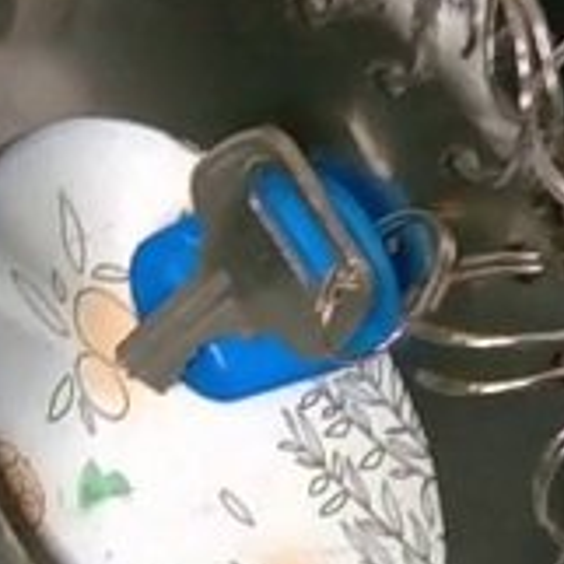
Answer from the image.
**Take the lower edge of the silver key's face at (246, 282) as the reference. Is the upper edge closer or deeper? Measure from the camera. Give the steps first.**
Normal (right, down, forward): [-0.69, 0.31, -0.65]
Result: Closer.

